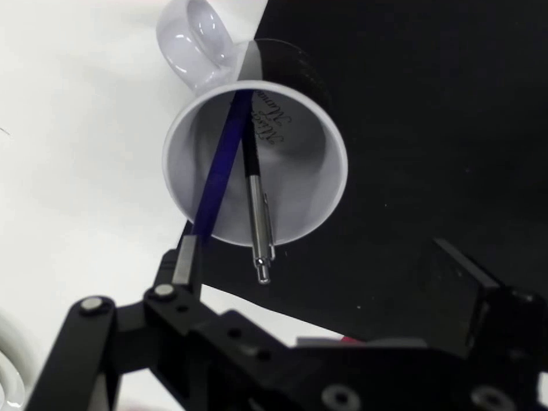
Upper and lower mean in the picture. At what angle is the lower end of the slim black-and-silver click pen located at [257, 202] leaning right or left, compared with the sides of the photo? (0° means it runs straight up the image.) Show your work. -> Ends: lower [268, 284]; upper [246, 120]
Result: Right by 8°.
